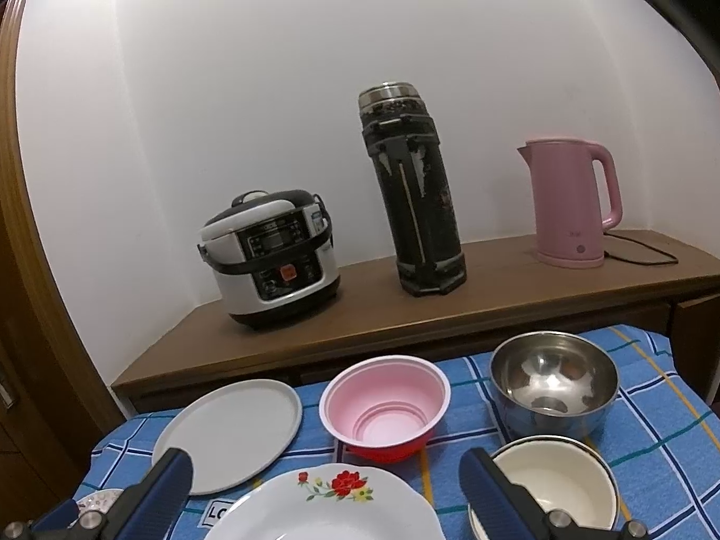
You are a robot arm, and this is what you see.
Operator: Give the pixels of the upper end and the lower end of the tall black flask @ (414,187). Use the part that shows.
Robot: (383,83) and (435,294)
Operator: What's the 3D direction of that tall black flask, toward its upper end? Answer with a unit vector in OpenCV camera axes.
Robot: x=-0.23, y=-0.95, z=-0.23
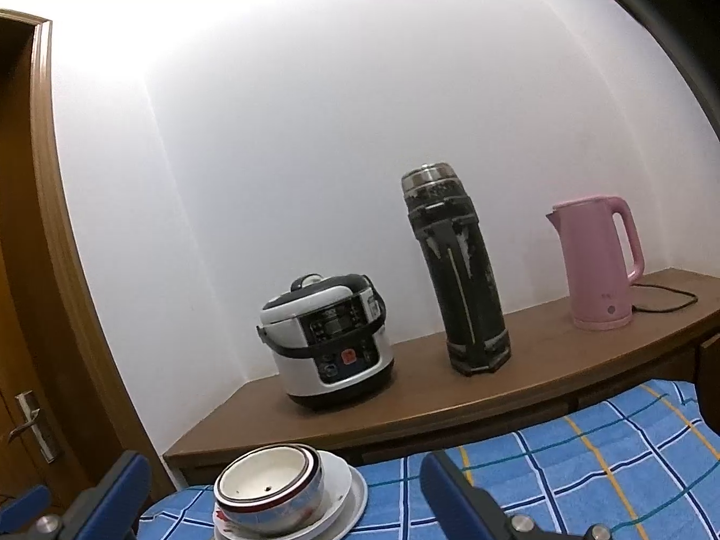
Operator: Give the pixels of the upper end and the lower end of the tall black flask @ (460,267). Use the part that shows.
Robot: (421,165) and (485,374)
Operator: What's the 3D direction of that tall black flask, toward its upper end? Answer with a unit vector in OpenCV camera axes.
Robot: x=-0.32, y=-0.95, z=0.01
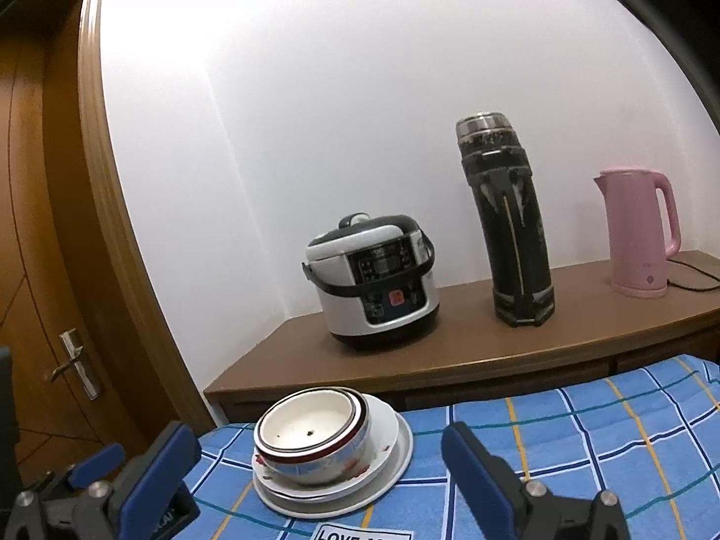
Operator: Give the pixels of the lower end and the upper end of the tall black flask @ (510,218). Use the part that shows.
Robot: (526,326) and (475,114)
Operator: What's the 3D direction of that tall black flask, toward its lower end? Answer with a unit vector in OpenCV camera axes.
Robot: x=0.28, y=0.96, z=0.10
